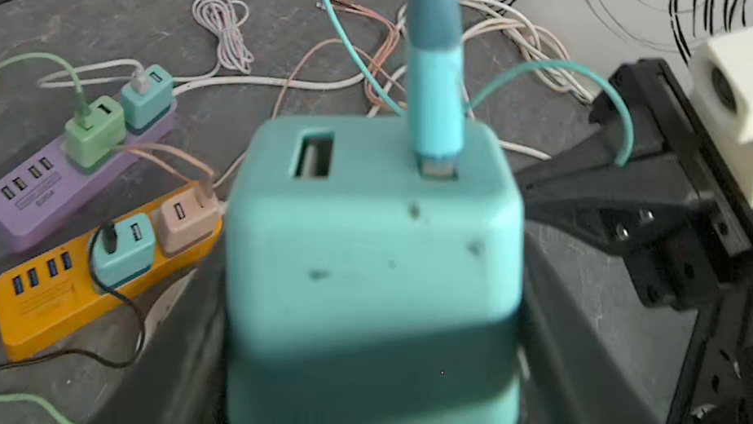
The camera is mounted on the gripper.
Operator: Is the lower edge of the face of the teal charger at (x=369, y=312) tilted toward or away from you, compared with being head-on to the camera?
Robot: away from me
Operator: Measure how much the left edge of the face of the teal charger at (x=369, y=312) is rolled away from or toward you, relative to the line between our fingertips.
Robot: 0 degrees
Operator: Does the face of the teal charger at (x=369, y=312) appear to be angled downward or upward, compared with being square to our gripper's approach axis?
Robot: upward
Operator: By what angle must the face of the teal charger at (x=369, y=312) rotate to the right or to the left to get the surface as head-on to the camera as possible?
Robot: 0 degrees
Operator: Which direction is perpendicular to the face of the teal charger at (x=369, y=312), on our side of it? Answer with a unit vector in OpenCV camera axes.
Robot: [0.01, 0.52, -0.86]
